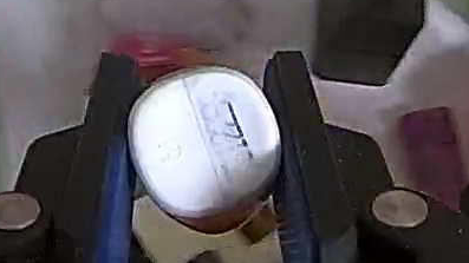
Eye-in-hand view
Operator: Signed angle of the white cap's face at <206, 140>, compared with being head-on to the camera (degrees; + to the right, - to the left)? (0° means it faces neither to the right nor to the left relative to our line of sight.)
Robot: -2
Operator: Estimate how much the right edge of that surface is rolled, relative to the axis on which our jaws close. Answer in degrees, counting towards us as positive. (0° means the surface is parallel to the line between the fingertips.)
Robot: 4
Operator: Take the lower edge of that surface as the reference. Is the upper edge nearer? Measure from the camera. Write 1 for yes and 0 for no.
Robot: 0
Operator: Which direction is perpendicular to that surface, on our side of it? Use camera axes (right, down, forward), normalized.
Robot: x=0.00, y=-0.21, z=-0.98
